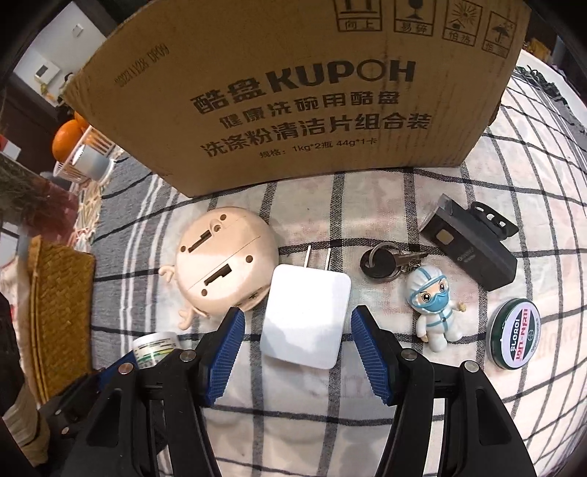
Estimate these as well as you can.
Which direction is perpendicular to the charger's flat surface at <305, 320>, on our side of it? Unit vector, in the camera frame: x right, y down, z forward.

(-0.23, -0.27, -0.93)

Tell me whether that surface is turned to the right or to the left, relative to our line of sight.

To the left.

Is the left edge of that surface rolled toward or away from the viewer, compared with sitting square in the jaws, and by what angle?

13° away from the viewer.

